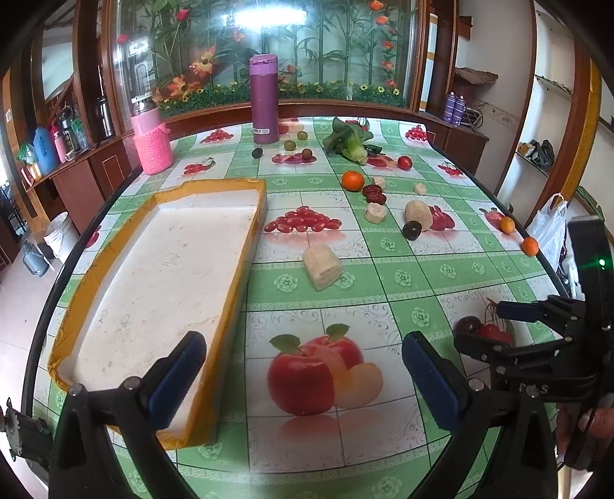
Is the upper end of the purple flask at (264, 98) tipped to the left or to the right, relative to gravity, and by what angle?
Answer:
to the left by 1°
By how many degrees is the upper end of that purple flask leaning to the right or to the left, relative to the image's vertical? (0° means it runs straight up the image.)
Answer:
to the left by 3°
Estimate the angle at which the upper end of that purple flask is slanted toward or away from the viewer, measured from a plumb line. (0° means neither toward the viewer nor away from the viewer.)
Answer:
0°
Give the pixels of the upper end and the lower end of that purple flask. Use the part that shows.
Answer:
(262, 54) and (267, 143)
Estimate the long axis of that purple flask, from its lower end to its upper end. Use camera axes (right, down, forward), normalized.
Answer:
[0.02, -0.71, -0.71]
